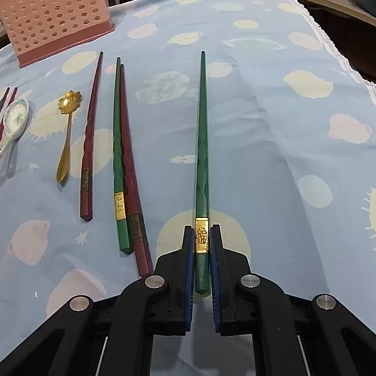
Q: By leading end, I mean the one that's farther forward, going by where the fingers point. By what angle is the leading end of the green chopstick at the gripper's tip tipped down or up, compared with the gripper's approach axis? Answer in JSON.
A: {"direction": "up", "degrees": 38}
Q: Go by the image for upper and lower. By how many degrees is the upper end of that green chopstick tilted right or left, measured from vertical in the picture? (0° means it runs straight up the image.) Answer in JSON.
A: {"direction": "none", "degrees": 0}
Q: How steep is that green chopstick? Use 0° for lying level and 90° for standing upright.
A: 3°
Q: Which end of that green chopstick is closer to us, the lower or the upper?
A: Lower
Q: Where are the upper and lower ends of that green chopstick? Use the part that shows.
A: (203, 51) and (201, 295)
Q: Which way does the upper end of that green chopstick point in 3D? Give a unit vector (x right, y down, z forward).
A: x=0.04, y=-0.83, z=0.55
